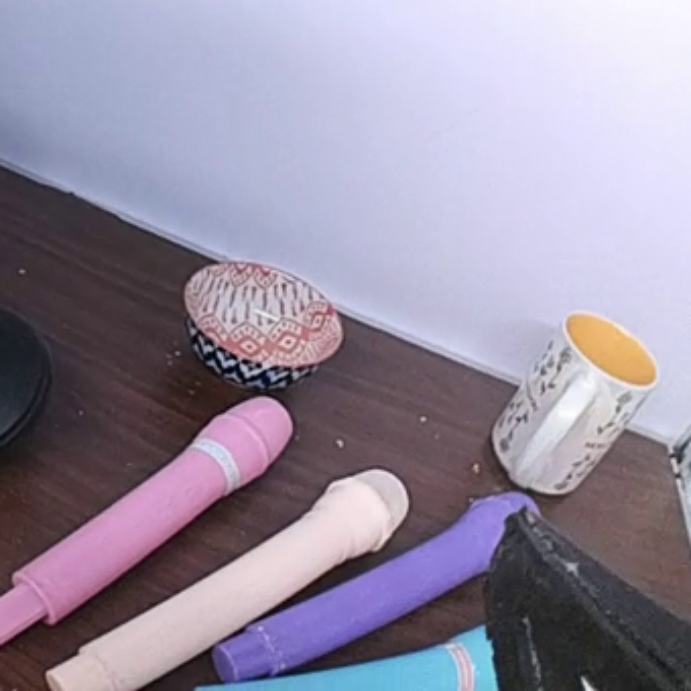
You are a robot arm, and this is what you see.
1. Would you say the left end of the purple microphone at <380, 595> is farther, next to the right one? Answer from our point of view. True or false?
false
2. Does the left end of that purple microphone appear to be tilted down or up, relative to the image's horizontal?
down
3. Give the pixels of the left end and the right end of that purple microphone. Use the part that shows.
<217, 670> and <535, 504>
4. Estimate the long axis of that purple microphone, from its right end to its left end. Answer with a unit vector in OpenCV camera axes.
(-0.75, 0.20, -0.63)
